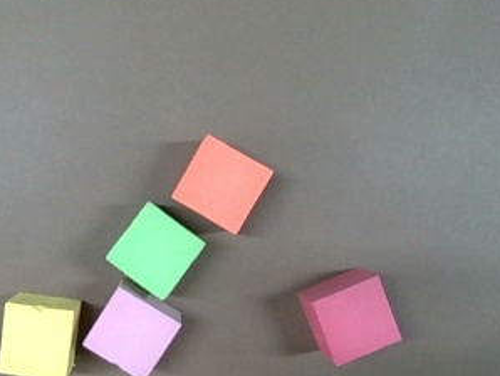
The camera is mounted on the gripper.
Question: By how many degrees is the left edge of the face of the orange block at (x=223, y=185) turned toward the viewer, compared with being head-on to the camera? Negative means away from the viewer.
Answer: 6

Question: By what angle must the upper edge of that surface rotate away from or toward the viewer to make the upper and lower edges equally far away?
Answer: Turn it 1° toward the viewer

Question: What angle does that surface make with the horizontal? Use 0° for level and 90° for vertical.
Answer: 0°

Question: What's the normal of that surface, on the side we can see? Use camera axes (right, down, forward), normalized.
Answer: x=0.15, y=-0.01, z=-0.99

